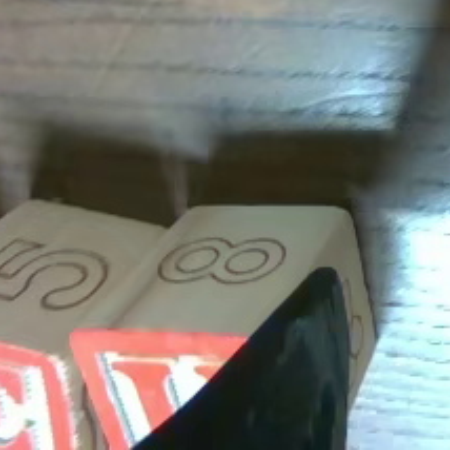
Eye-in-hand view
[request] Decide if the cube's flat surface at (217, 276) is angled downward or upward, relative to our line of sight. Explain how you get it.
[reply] Normal (right, down, forward): x=-0.25, y=-0.83, z=-0.51
Result: Up
